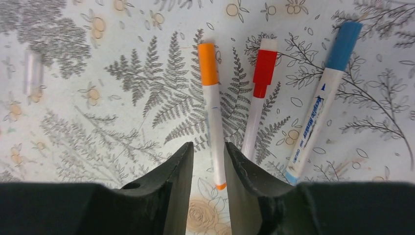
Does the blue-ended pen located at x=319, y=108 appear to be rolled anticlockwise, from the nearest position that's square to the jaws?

Nope.

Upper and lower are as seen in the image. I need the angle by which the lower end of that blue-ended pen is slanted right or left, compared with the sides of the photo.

22 degrees left.

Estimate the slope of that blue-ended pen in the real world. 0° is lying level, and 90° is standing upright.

1 degree.

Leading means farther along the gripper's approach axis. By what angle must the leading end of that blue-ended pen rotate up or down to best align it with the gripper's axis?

Turn it 59 degrees down.

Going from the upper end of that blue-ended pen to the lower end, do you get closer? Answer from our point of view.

Nope.

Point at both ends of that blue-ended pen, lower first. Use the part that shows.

x=289, y=182 and x=354, y=21

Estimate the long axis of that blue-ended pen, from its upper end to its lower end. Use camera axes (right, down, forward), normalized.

x=-0.21, y=0.93, z=0.32

